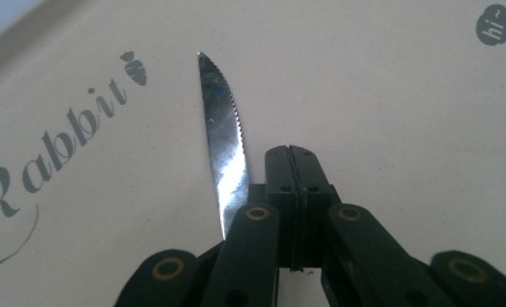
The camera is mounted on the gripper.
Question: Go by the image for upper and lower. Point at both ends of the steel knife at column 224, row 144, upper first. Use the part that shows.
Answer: column 210, row 51 and column 237, row 234

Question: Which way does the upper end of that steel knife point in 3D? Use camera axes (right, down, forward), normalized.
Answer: [-0.16, -0.94, 0.29]

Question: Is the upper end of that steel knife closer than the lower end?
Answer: No.

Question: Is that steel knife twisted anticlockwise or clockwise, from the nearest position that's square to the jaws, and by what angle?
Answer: Anticlockwise by 12°.

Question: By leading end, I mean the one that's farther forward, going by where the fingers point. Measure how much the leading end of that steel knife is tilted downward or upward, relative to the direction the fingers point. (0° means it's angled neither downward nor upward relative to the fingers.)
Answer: Up by 55°.

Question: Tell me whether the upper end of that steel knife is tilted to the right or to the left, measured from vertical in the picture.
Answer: Left.

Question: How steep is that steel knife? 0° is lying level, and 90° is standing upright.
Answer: 1°.

